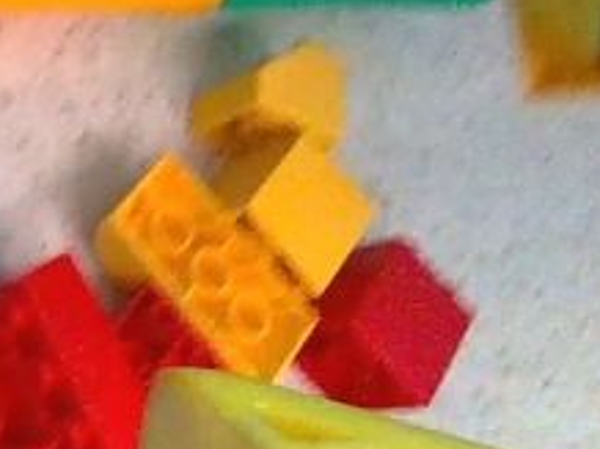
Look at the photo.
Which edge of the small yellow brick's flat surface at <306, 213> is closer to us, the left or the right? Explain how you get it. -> Normal (right, down, forward): [0.64, -0.22, -0.74]
Result: left
